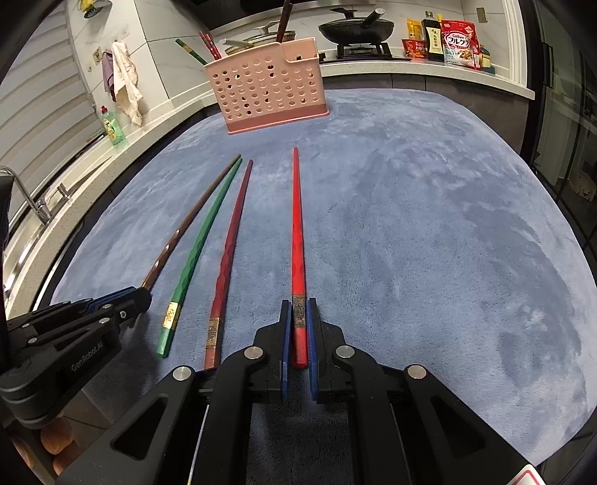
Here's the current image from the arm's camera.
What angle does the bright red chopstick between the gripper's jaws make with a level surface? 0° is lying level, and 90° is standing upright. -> 2 degrees
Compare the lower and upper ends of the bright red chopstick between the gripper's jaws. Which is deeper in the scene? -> upper
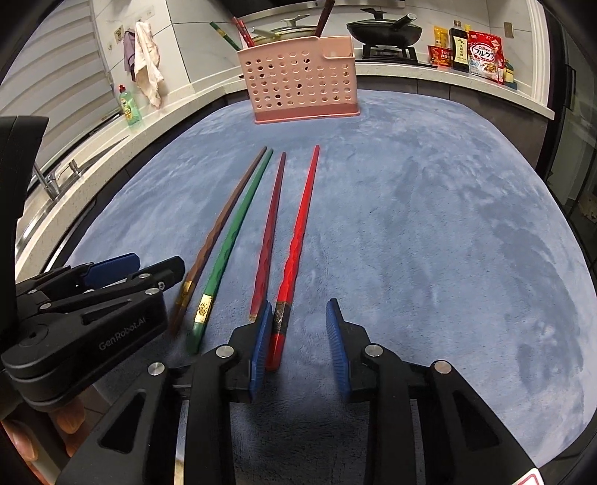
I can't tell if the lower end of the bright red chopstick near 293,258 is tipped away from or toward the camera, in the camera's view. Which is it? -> toward
